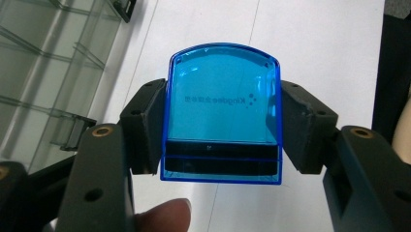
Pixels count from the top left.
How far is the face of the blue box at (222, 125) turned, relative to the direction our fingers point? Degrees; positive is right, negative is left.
2

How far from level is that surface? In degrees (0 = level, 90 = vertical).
6°.

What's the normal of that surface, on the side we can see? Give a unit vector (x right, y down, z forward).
x=0.04, y=-0.12, z=-0.99

